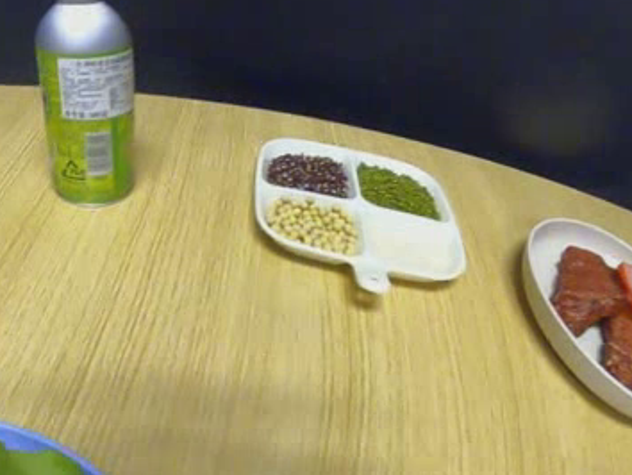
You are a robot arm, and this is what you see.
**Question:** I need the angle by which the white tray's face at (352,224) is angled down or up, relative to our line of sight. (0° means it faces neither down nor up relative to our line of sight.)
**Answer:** Up by 53°.

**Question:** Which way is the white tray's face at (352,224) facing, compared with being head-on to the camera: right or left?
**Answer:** Right.

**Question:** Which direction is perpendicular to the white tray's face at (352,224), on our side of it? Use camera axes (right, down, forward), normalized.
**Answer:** (0.20, -0.76, -0.62)

